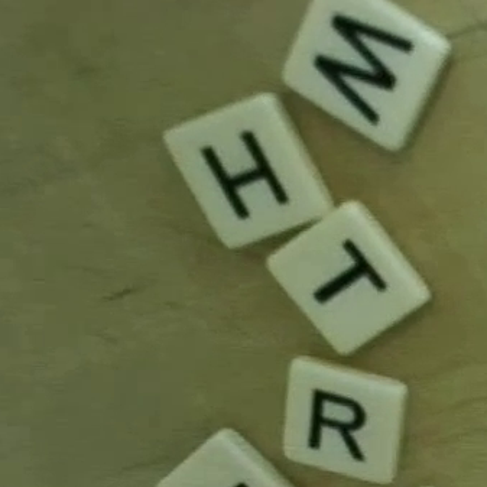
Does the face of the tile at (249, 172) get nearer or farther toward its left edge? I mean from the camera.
Farther
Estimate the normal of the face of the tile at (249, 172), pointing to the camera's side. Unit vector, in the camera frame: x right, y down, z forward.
x=-0.45, y=0.21, z=-0.87
